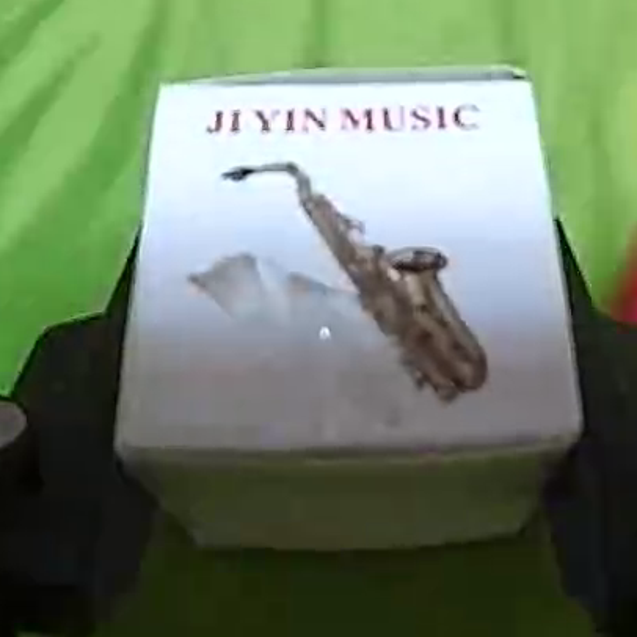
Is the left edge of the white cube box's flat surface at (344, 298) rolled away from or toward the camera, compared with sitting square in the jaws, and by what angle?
0 degrees.

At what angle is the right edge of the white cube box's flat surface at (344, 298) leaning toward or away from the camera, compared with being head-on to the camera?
0 degrees.

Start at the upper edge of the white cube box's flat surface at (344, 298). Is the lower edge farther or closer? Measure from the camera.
Closer.

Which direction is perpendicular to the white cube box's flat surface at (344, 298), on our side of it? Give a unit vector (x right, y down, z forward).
x=-0.02, y=-0.38, z=-0.92

